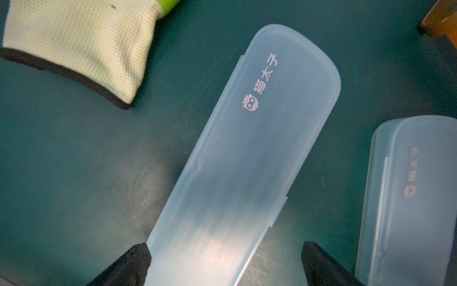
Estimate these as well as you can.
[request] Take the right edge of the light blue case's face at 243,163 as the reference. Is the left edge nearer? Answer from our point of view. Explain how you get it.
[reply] Normal (right, down, forward): (0.12, 0.07, -0.99)
Result: Yes
